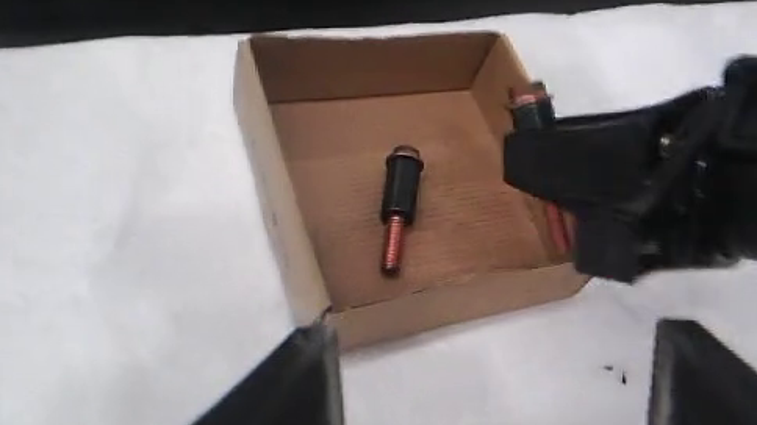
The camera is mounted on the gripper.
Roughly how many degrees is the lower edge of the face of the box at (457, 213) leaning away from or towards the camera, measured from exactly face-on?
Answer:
34° towards
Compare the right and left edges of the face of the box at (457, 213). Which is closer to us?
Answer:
Left
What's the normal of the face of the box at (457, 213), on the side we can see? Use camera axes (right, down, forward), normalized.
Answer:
(0.22, -0.53, -0.82)
